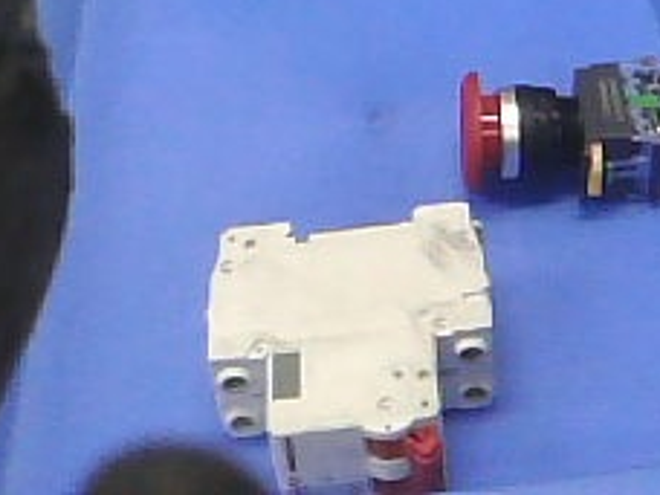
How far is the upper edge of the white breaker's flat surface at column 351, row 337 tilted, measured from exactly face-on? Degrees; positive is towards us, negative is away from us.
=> -35
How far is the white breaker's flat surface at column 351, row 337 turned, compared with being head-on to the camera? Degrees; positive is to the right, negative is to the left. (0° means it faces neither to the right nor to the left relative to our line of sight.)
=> -6
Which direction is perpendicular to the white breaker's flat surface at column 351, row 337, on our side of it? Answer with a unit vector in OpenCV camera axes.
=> [-0.10, -0.61, -0.78]
